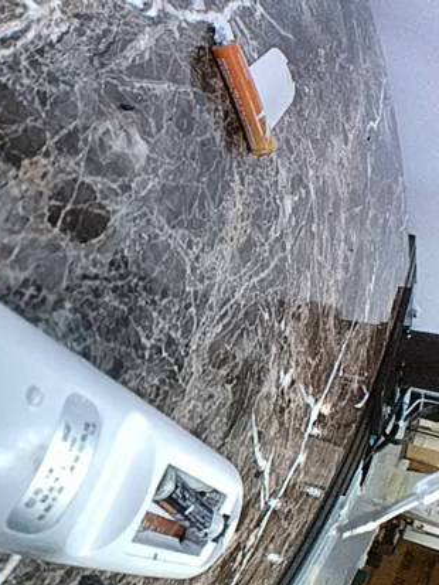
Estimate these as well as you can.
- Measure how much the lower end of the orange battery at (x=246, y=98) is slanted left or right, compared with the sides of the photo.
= 19° right.
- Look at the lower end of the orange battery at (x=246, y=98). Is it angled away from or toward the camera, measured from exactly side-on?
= Away from the camera.
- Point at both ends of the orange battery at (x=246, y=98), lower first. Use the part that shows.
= (x=264, y=155) and (x=225, y=42)
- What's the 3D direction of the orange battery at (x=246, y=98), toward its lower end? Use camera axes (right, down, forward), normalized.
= (0.23, 0.78, 0.58)
